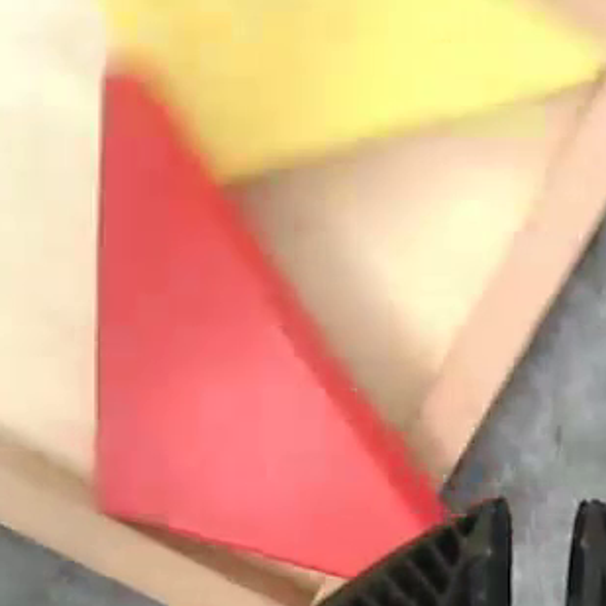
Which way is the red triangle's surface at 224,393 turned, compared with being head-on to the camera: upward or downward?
Down
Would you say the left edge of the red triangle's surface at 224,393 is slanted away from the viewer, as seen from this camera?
Yes
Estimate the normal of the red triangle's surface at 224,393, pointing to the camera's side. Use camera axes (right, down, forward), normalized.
x=-0.38, y=0.12, z=-0.92
